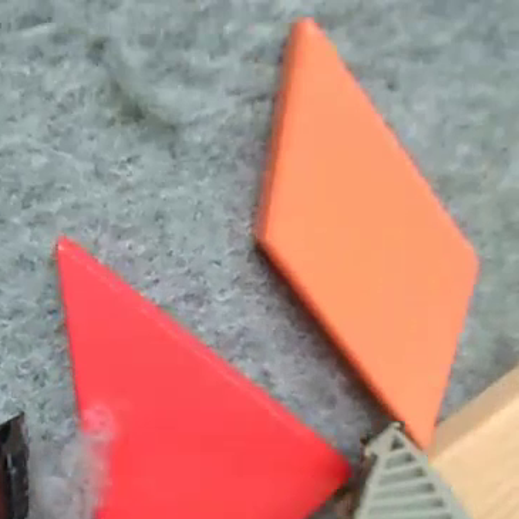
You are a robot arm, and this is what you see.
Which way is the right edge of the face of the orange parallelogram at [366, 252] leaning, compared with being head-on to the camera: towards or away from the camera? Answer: Away from the camera.
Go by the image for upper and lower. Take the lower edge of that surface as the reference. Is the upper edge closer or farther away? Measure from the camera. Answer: Closer.
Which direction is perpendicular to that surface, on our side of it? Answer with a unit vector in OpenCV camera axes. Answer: [0.22, 0.14, -0.96]
